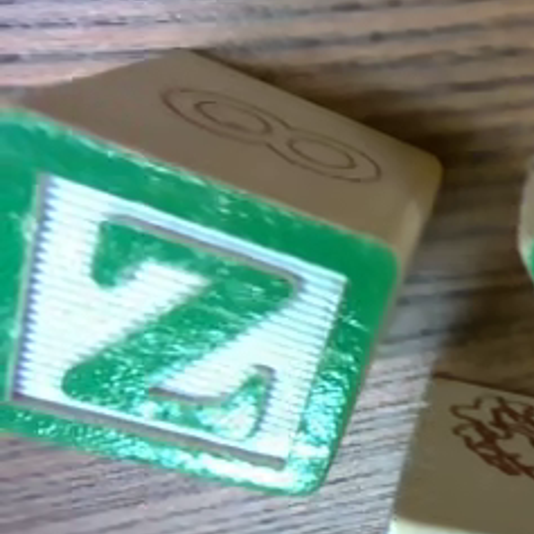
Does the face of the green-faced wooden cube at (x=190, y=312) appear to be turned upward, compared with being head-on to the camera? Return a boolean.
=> False
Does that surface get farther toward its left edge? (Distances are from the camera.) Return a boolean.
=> True
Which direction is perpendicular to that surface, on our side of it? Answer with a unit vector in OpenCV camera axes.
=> x=-0.28, y=0.42, z=-0.86
